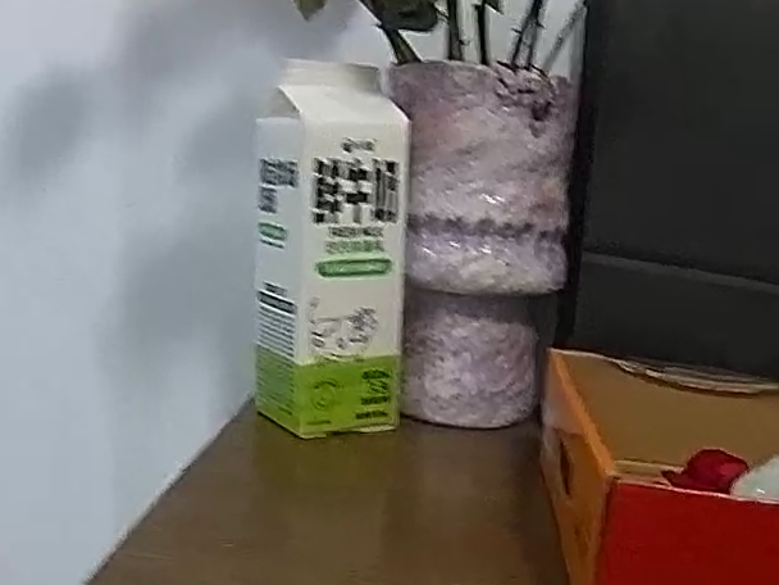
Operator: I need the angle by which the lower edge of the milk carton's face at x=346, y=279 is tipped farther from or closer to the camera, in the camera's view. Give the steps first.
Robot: Normal (right, down, forward): (0.49, 0.15, -0.86)
Result: 9 degrees farther.
